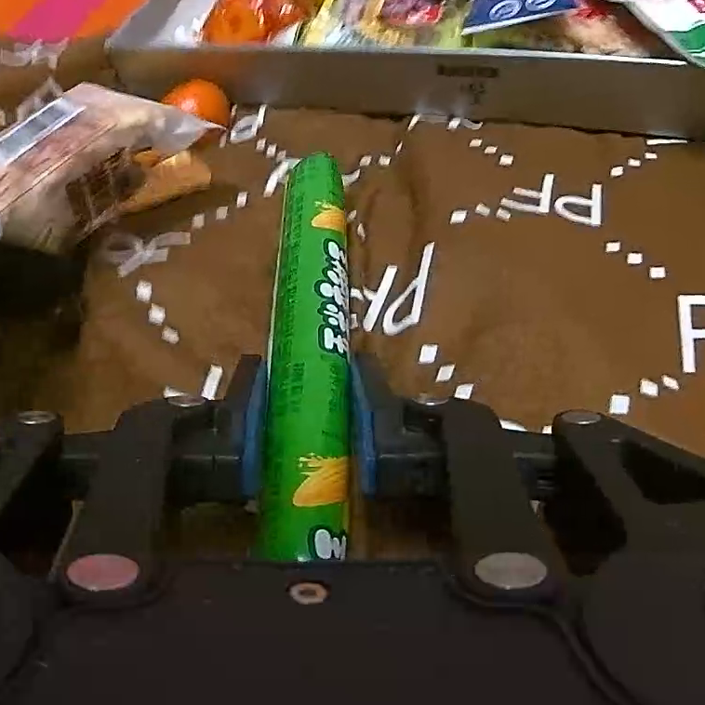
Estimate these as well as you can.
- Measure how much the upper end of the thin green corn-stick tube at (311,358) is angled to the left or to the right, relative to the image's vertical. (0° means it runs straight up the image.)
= 1° right
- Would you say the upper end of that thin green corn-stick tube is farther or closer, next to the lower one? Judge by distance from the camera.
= farther
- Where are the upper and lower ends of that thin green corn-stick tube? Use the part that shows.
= (315,153) and (307,562)
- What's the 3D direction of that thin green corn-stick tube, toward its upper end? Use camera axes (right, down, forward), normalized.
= (-0.03, -0.68, 0.73)
